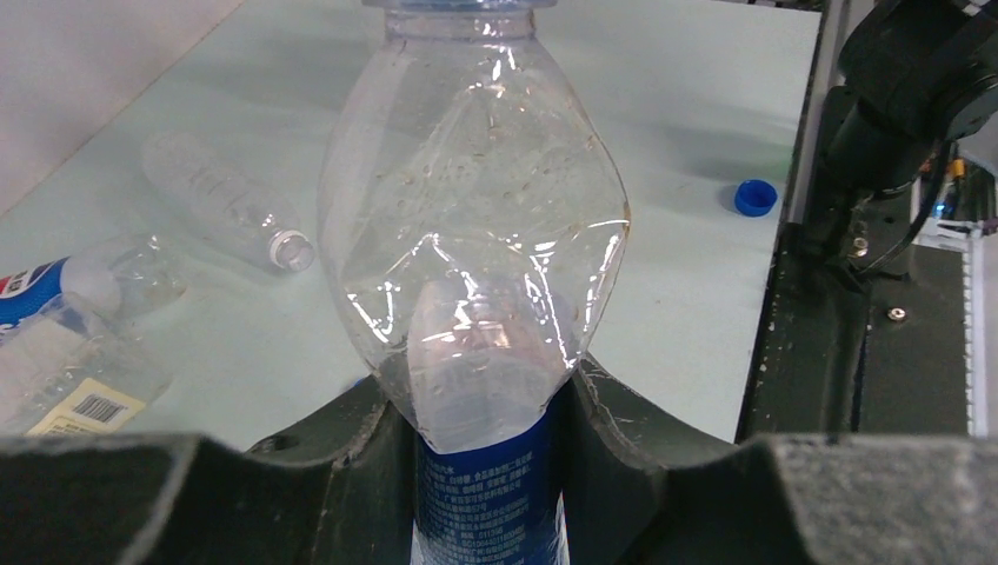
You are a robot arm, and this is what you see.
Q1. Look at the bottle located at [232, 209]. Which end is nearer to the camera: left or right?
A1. the right end

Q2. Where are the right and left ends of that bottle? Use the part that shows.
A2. [304, 270] and [149, 137]

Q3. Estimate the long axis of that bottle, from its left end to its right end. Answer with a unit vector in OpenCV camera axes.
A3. x=0.77, y=0.57, z=-0.28

